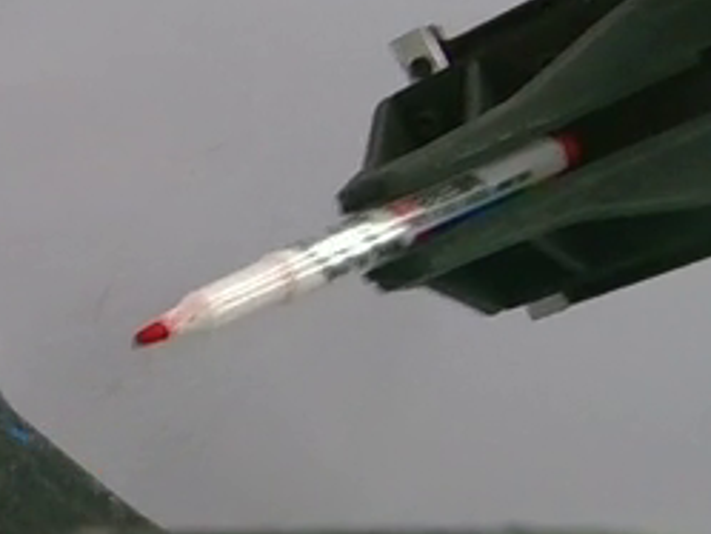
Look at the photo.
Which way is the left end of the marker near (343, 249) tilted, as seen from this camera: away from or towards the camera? towards the camera
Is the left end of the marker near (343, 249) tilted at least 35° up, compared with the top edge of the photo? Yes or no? no
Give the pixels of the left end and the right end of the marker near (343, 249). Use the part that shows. (134, 342) and (577, 145)
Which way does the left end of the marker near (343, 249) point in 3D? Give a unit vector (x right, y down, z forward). [-0.64, 0.31, -0.70]
